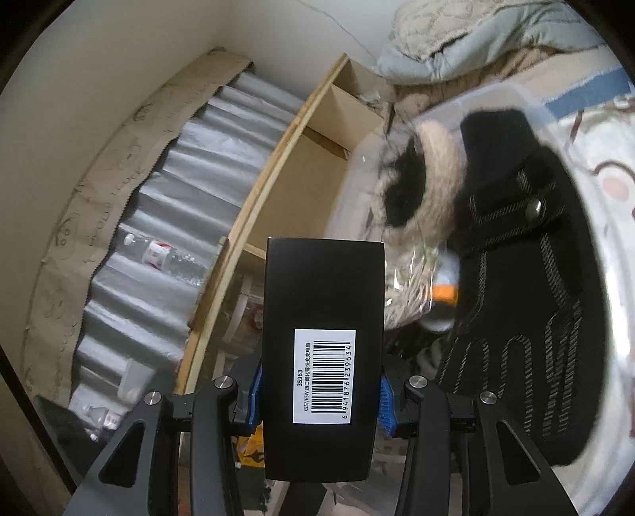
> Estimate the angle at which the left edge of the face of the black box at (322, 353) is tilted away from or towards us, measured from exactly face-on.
Towards us by 3°
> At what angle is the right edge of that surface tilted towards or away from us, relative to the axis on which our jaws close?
Away from us by 2°
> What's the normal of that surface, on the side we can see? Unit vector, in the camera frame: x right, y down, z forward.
x=0.03, y=-0.22, z=-0.98
